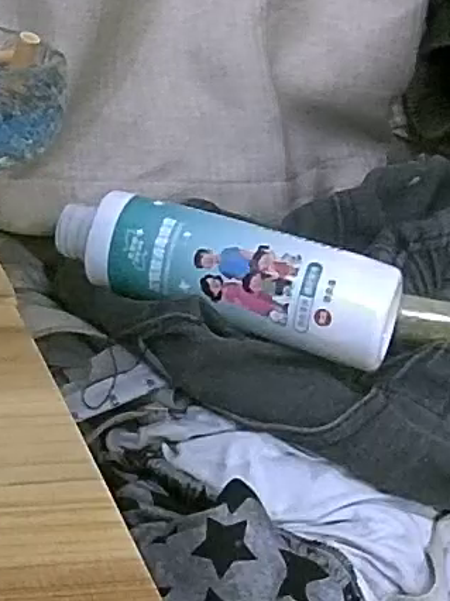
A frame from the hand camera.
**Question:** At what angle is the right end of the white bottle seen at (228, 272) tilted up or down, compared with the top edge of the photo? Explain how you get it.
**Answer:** Ends: right (395, 330); left (58, 220)
Result: 18 deg down

